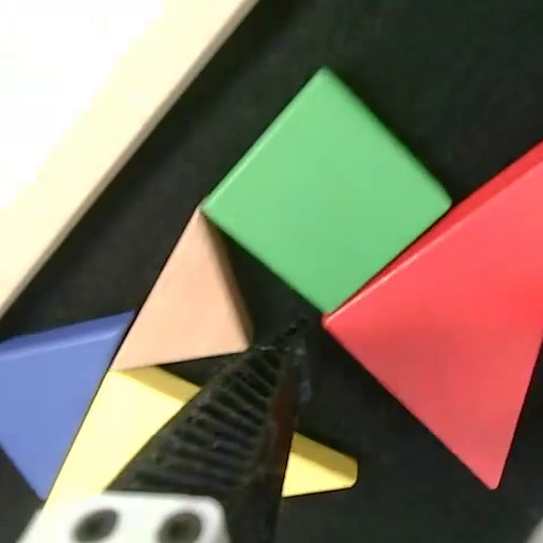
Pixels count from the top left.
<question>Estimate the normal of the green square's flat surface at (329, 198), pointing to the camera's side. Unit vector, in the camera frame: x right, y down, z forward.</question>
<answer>[-0.14, 0.47, -0.87]</answer>
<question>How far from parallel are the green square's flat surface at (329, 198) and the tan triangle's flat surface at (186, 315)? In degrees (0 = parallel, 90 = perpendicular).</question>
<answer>3 deg</answer>
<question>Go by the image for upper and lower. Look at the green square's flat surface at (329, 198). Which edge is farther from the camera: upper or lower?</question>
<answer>lower</answer>
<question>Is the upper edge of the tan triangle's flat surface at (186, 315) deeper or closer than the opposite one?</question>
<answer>closer</answer>
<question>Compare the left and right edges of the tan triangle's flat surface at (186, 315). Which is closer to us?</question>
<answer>right</answer>
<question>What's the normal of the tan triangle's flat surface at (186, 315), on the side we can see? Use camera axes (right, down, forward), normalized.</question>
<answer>[-0.16, 0.44, -0.89]</answer>
